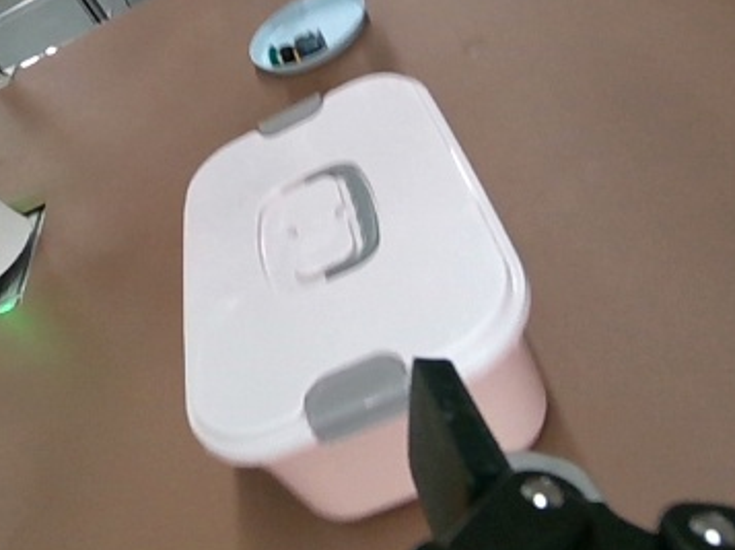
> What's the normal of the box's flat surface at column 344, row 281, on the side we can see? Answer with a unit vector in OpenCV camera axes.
(-0.38, -0.61, -0.70)
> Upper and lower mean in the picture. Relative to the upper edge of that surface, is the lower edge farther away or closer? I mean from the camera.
closer
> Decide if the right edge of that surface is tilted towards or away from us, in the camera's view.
towards
